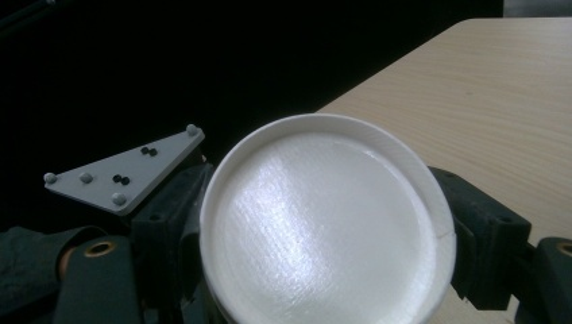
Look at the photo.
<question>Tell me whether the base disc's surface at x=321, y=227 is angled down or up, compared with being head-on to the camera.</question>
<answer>Up.</answer>
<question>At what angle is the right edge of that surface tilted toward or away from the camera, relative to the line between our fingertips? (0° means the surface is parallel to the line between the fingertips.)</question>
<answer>0 degrees.</answer>
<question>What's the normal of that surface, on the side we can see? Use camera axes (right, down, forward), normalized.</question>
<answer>[0.01, -0.47, -0.88]</answer>
